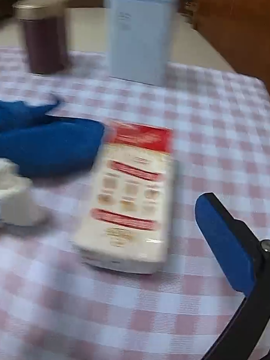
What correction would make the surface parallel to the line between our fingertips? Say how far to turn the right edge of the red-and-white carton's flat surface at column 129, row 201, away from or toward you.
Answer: turn it away from me by 1 degree
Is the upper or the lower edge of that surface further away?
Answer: upper
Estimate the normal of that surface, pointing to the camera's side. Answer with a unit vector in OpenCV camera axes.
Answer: [0.12, -0.59, -0.80]
